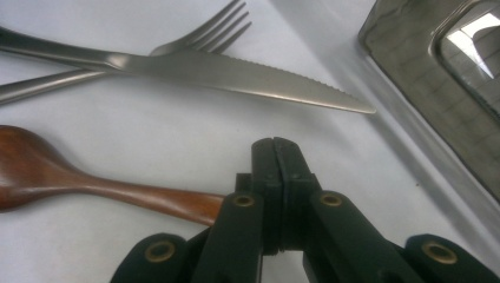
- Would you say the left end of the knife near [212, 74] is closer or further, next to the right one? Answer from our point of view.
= further
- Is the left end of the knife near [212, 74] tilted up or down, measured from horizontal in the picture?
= up
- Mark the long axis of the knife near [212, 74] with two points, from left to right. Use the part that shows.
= [0, 42] and [378, 100]
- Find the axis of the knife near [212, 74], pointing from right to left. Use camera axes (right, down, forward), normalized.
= x=-0.97, y=-0.19, z=0.17
